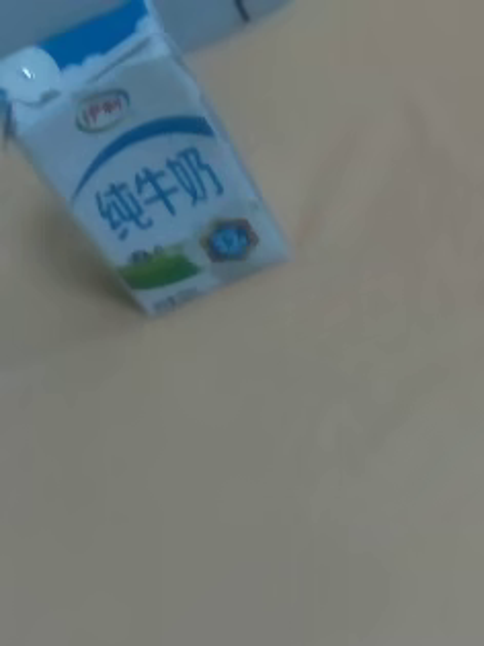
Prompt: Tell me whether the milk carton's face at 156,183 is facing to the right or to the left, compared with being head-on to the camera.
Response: Right

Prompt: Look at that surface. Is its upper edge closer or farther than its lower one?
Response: Closer

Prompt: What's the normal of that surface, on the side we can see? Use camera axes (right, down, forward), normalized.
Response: x=0.20, y=0.63, z=-0.75

